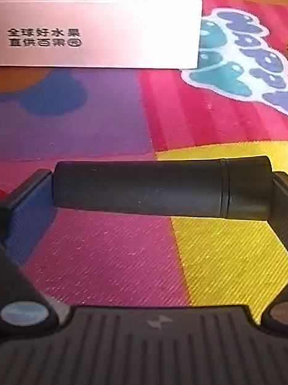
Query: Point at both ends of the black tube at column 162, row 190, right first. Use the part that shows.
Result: column 273, row 189 and column 52, row 187
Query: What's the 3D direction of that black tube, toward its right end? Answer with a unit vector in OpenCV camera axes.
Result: (0.99, 0.01, -0.13)
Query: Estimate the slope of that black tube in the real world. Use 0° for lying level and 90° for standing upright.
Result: 6°
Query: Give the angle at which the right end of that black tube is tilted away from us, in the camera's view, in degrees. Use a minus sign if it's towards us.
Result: -5
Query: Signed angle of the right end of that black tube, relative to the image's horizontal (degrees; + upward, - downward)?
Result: 0
